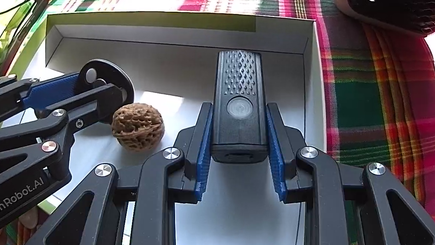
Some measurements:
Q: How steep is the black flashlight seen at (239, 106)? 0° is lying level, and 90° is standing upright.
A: 3°
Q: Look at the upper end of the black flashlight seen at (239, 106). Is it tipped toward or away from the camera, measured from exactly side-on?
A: away from the camera
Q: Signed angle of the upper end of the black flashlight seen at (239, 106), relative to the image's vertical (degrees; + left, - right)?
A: -1
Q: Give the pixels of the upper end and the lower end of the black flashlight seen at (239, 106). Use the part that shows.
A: (240, 50) and (238, 163)
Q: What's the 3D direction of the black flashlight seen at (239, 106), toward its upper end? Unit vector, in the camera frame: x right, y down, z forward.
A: [0.07, -0.92, 0.38]
